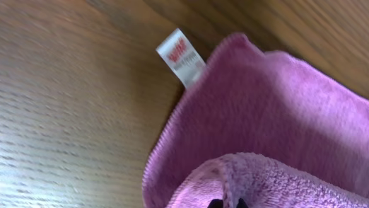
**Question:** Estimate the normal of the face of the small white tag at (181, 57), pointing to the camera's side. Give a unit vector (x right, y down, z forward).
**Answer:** x=0.31, y=0.13, z=-0.94

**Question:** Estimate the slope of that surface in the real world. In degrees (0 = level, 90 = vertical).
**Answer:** 0°

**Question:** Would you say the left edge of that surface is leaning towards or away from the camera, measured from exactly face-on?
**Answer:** towards the camera

